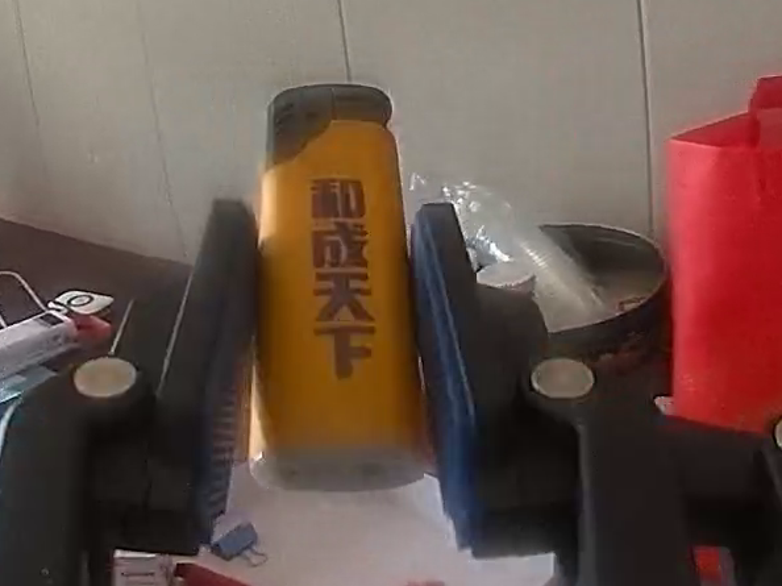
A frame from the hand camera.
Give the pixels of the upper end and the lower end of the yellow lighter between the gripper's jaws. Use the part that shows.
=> (x=332, y=84) and (x=333, y=490)
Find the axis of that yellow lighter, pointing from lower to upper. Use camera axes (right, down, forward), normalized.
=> x=-0.04, y=-0.90, z=0.43
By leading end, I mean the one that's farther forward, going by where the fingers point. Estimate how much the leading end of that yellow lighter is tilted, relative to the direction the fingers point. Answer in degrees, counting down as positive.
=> -30
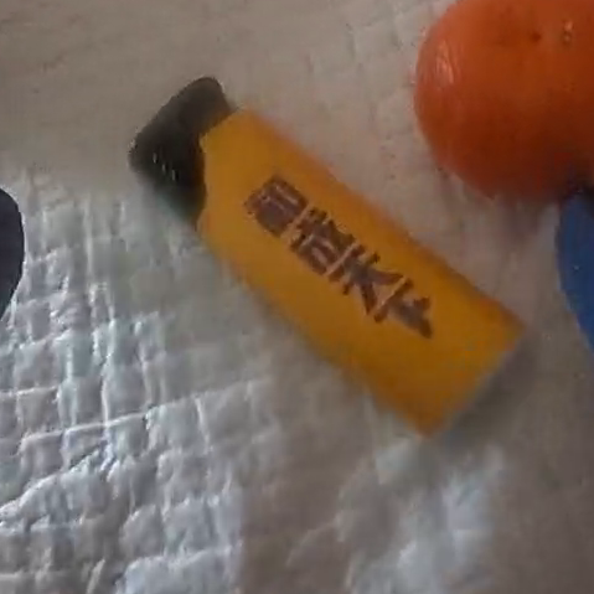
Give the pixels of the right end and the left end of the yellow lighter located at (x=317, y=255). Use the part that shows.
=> (x=484, y=386) and (x=157, y=114)
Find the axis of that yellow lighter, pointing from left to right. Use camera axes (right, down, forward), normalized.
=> x=0.69, y=0.63, z=-0.35
